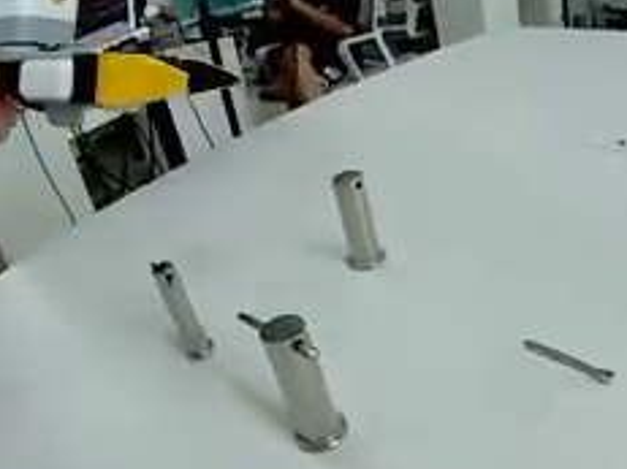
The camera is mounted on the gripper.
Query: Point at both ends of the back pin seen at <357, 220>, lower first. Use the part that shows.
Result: <369, 270> and <345, 170>
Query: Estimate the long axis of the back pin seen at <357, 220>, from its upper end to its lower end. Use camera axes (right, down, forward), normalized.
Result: (0.25, 0.87, 0.44)
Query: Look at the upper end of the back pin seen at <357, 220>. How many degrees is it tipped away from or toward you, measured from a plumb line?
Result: 0 deg
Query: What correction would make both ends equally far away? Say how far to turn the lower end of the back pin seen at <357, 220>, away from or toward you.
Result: turn it 26 deg toward me
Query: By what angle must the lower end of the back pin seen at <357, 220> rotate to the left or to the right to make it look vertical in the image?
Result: turn it 13 deg to the left
